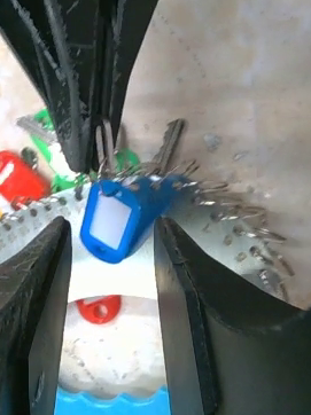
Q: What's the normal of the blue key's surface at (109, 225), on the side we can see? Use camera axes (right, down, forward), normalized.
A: x=-0.22, y=0.64, z=-0.74
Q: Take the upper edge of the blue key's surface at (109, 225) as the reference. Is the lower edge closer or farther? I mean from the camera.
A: farther
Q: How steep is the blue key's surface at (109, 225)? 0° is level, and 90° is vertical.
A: 40 degrees
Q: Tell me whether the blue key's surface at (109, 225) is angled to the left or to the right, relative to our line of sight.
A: left
